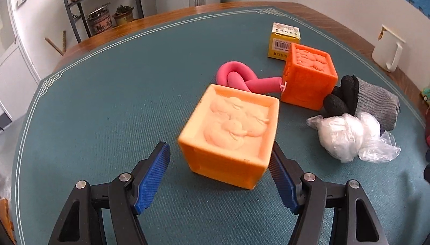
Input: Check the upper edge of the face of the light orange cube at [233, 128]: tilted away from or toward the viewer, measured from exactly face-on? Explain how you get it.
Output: Normal (right, down, forward): x=-0.01, y=-0.57, z=-0.82
Result: Away from the viewer
